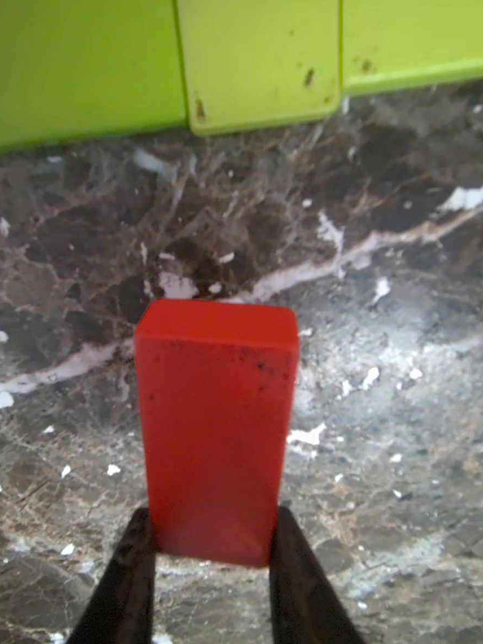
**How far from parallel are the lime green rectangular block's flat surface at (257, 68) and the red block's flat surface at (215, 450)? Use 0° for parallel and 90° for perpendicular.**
7°

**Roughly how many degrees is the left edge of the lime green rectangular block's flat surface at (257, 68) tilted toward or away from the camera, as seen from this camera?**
toward by 4°

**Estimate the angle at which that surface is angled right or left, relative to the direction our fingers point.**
left by 2°

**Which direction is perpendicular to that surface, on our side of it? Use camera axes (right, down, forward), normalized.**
(0.03, 0.36, -0.93)

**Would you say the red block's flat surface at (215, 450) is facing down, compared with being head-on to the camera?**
yes

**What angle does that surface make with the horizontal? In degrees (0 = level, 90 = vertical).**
7°

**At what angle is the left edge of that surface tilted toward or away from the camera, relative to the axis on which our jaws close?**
away by 7°

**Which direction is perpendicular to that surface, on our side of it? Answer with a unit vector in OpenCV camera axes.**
(-0.05, 0.44, -0.89)

